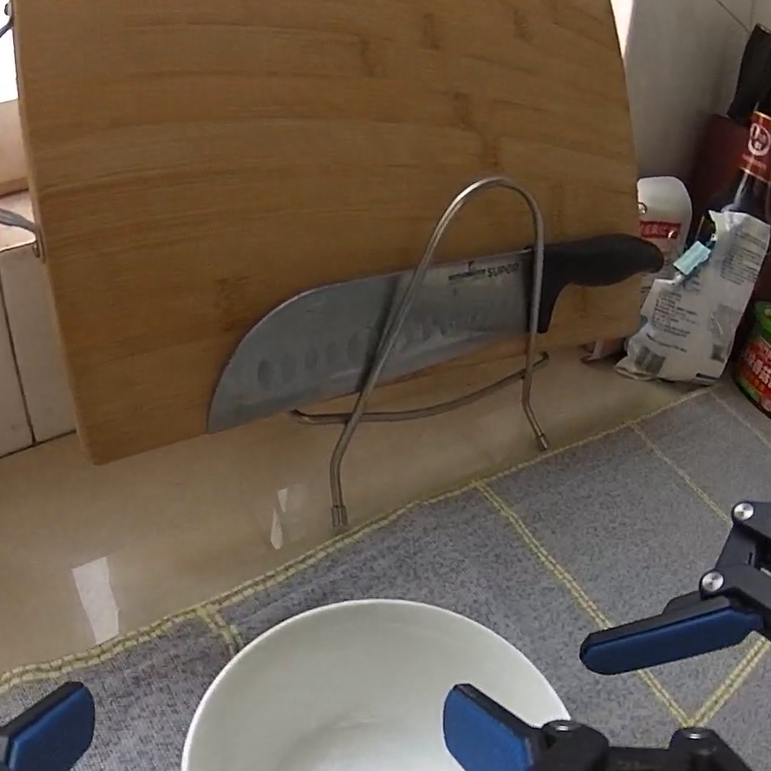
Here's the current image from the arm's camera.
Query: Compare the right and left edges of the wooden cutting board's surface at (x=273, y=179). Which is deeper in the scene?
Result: Right
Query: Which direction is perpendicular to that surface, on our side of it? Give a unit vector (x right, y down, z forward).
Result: [0.62, 0.16, -0.77]
